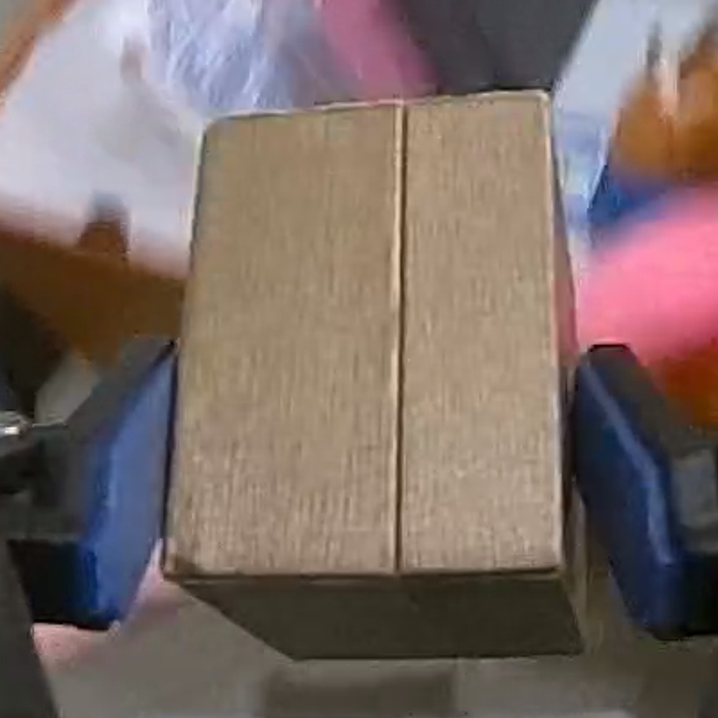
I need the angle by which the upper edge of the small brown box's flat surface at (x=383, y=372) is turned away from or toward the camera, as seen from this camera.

Away by 22 deg

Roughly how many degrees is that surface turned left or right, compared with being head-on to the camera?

Left by 7 deg

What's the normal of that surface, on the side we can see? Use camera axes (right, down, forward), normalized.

[-0.13, -0.38, -0.92]

